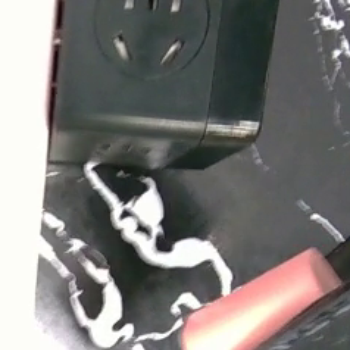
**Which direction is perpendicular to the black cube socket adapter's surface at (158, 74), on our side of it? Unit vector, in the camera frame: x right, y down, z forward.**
[0.24, -0.16, -0.96]

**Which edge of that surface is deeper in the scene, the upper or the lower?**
The upper edge

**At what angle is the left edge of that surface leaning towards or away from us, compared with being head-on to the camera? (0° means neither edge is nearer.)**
12 degrees towards us

